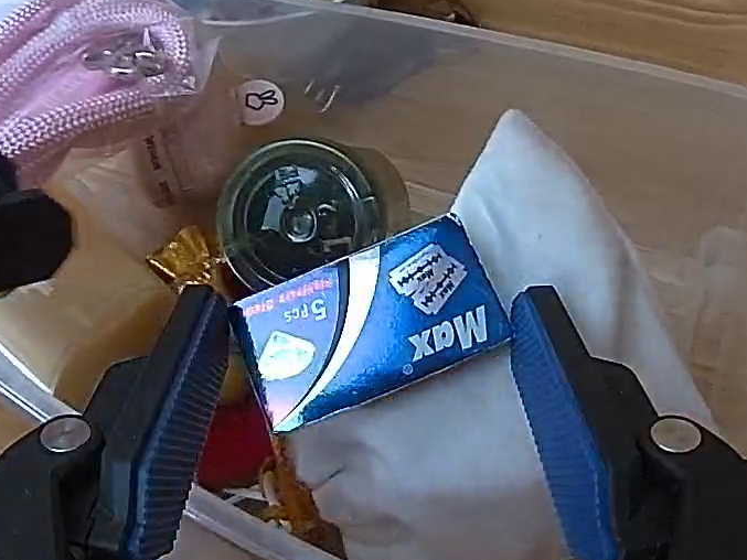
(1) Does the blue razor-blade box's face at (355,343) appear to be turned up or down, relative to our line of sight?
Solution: Up.
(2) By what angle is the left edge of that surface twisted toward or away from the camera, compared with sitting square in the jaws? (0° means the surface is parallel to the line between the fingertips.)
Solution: 8 deg away.
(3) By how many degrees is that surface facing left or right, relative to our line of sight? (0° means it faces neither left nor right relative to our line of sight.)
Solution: 8 deg left.
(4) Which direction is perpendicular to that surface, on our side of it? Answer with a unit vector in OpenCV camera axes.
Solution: x=-0.12, y=-0.28, z=-0.95
